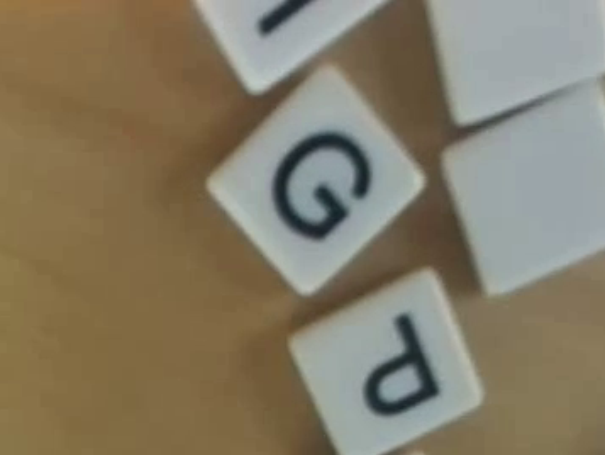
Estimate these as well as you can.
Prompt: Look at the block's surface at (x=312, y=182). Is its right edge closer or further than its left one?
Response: Further

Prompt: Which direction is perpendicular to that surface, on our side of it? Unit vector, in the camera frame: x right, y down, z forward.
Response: x=0.20, y=0.07, z=-0.98

